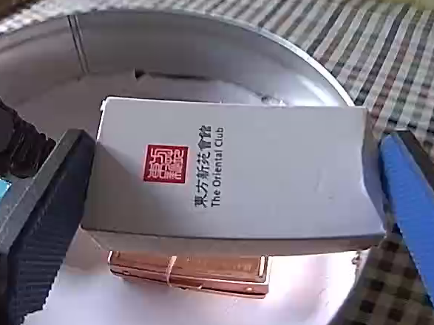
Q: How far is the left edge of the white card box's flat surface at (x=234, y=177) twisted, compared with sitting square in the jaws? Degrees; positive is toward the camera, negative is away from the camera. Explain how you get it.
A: Normal (right, down, forward): (-0.07, -0.45, -0.89)
Line between the fingertips: (1.00, 0.01, -0.04)
Result: -2
